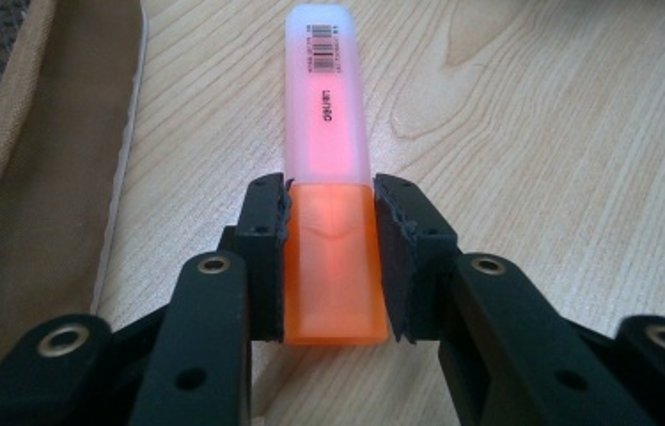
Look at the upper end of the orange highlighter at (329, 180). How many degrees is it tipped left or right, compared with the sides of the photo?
3 degrees left
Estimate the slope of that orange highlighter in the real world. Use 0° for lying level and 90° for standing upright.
1 degree
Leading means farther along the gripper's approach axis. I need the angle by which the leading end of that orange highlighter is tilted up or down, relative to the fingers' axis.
46 degrees up
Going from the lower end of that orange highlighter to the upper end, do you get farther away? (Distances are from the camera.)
yes
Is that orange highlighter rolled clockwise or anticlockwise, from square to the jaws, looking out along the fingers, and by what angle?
2 degrees anticlockwise
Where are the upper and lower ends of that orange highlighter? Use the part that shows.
(319, 4) and (338, 344)
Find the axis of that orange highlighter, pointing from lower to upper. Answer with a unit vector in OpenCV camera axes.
x=-0.05, y=-0.90, z=0.44
